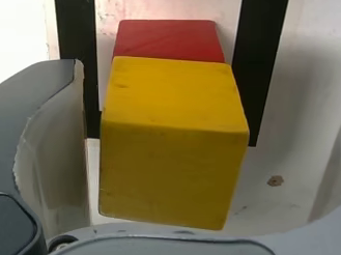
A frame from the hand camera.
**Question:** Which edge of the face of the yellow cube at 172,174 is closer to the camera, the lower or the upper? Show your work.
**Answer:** Normal (right, down, forward): (0.00, 0.53, -0.85)
Result: upper

